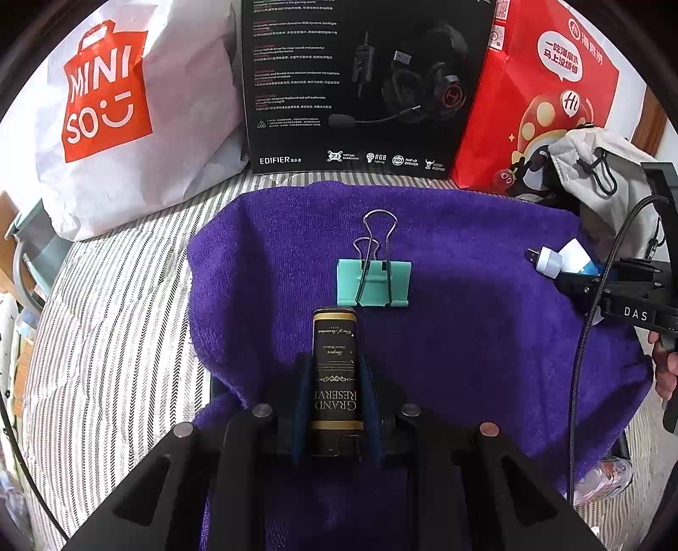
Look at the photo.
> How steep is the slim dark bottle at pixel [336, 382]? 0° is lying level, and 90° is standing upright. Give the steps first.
Ends: upper [336, 307]; lower [336, 456]
Axis, lower to upper (right, down, forward): [-0.01, -0.79, 0.62]
Up: [0.05, -0.60, -0.80]
Result: 1 degree
